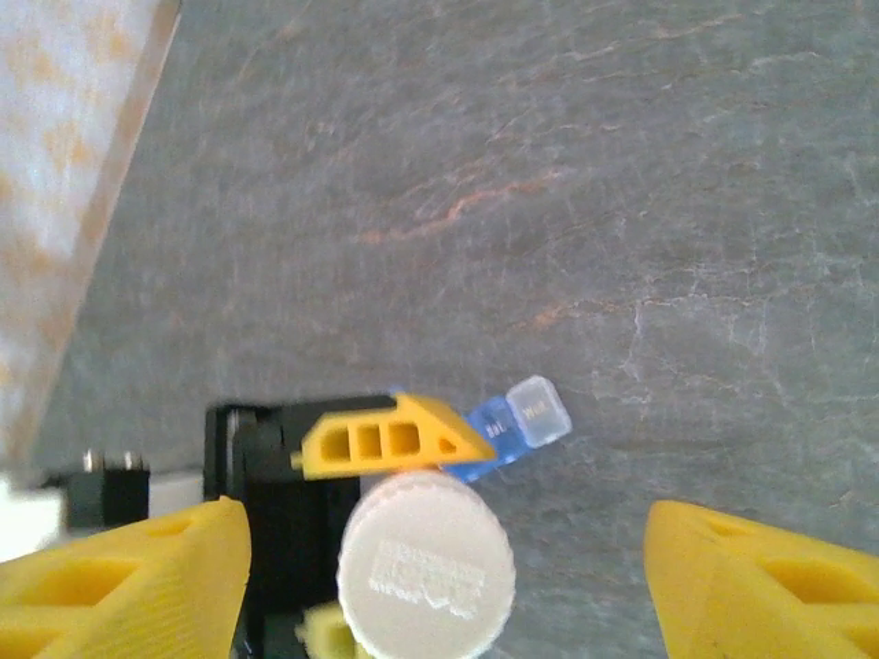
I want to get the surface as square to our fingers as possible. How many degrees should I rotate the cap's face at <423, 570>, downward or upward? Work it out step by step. Normal (right, down, forward): x=0.04, y=-0.24, z=-0.97
Fingers: x=0.01, y=-0.44, z=0.90
Result: Turn it 40° down
